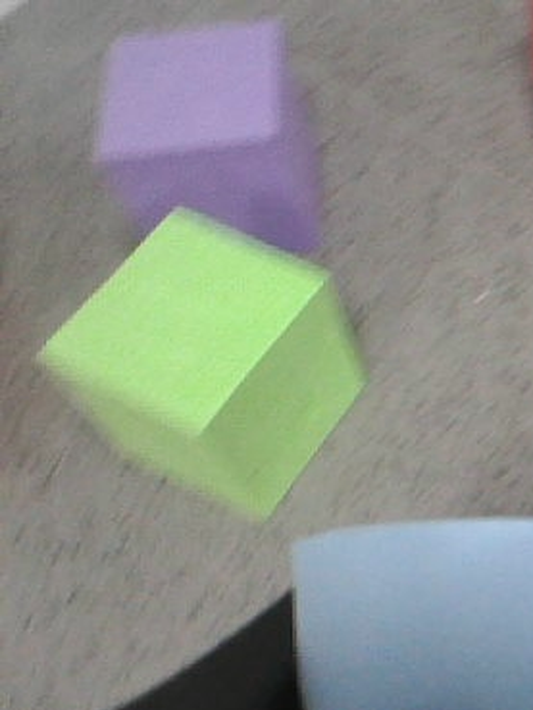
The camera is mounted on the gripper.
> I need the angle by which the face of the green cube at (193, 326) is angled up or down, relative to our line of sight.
37 degrees up.
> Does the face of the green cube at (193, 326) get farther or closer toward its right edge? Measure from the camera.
Closer.
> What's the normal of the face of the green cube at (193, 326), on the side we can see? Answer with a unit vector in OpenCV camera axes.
[-0.27, -0.55, -0.79]
